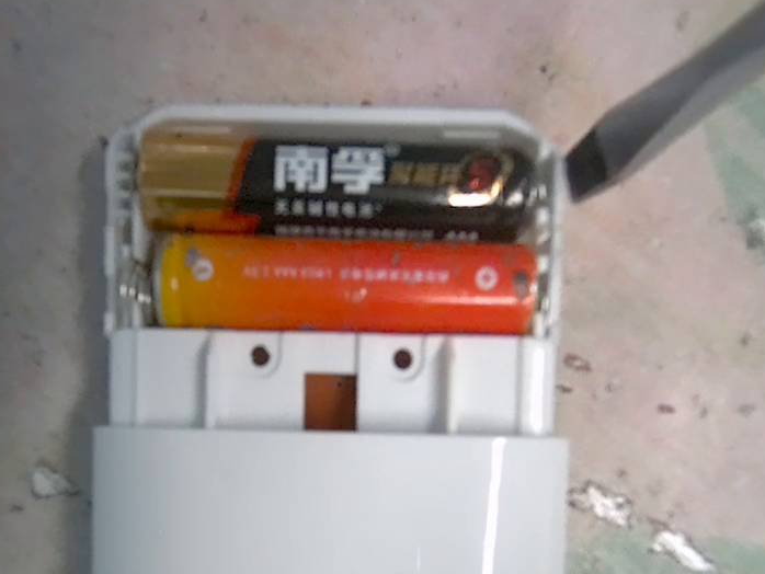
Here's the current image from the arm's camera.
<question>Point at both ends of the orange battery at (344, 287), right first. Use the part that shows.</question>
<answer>(538, 290) and (153, 284)</answer>
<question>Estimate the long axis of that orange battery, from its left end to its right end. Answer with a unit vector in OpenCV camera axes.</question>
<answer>[1.00, 0.02, 0.07]</answer>
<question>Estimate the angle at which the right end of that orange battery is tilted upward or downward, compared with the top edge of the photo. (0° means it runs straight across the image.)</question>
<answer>1 degree down</answer>
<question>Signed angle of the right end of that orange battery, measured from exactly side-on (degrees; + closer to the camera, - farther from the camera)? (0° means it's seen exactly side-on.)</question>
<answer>-1</answer>
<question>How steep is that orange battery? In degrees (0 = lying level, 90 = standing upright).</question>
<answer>2 degrees</answer>
